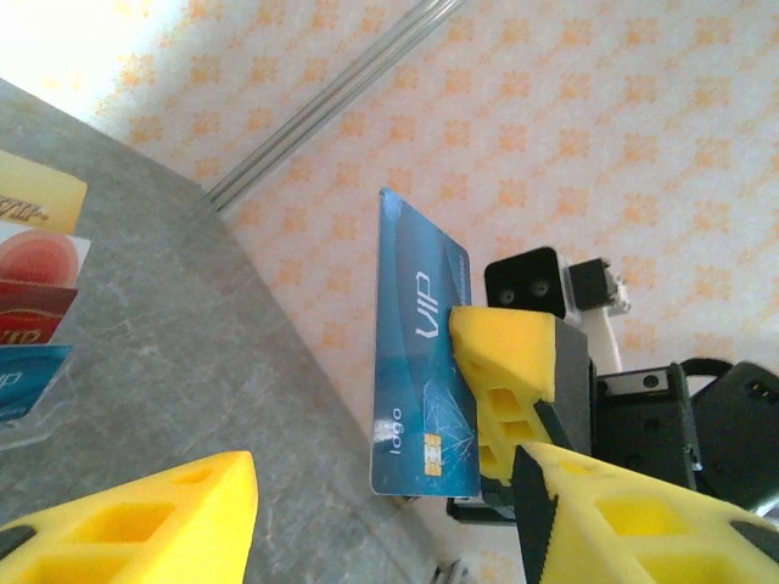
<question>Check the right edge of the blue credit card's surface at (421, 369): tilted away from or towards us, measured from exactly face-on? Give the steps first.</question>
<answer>Normal (right, down, forward): (0.77, -0.23, -0.59)
Result: away from us</answer>
